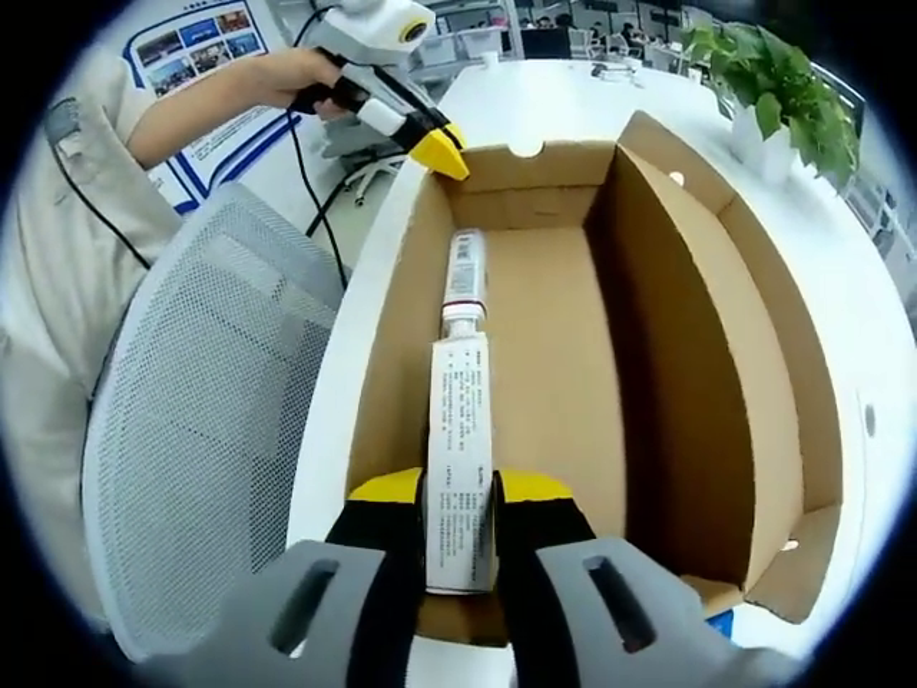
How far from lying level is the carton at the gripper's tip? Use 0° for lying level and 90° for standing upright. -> 2°
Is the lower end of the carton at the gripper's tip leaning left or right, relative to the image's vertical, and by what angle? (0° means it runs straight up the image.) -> Left by 2°
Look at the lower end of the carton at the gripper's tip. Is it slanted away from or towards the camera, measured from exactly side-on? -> Towards
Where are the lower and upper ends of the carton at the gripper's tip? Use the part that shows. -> (454, 594) and (463, 332)
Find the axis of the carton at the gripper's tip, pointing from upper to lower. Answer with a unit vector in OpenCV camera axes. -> [-0.04, 0.85, -0.53]
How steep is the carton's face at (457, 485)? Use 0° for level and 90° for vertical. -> 3°
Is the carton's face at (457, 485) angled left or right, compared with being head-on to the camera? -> Left
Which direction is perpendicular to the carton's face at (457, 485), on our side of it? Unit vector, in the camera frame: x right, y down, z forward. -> [-0.17, -0.53, -0.83]
